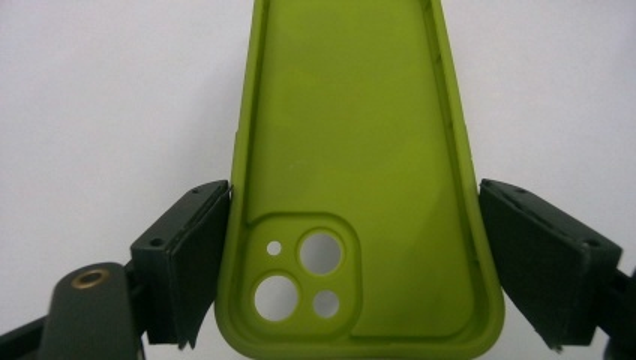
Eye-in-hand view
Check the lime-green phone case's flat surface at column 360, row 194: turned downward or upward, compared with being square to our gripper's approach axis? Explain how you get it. Normal (right, down, forward): (-0.01, -0.39, -0.92)
Fingers: (0.00, -0.30, 0.95)
Result: Up.
